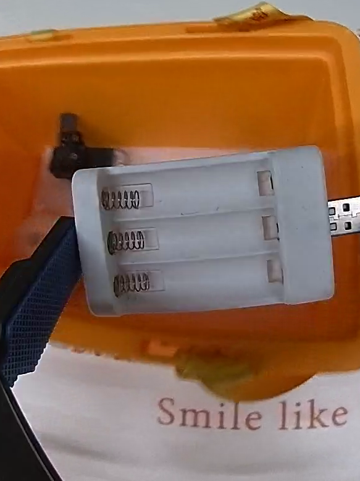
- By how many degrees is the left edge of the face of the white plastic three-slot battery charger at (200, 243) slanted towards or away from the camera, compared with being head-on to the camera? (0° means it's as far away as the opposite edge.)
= 5° away.
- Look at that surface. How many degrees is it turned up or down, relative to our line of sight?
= 8° down.
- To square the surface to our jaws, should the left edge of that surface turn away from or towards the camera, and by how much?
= Turn it 2° towards the camera.
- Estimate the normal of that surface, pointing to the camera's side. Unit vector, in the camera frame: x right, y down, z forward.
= x=-0.15, y=0.14, z=-0.98
